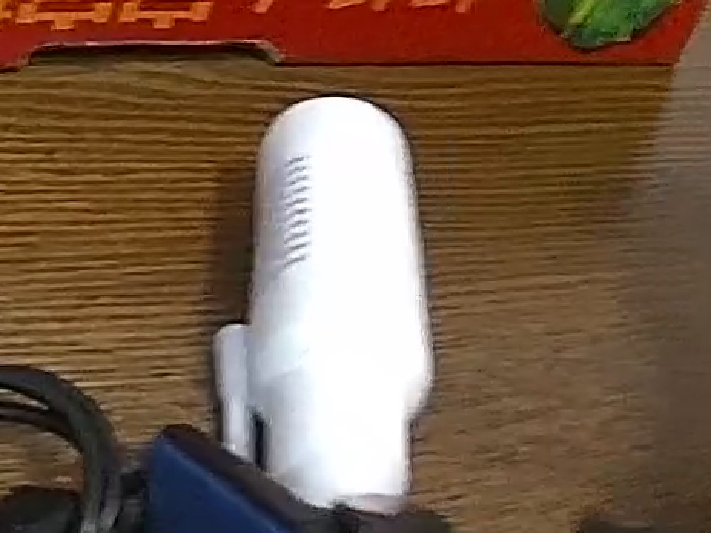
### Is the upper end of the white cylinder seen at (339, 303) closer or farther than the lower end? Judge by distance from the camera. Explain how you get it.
Ends: upper (335, 96); lower (332, 510)
Axis, lower to upper (right, down, forward): x=-0.02, y=-0.73, z=0.68
Result: farther

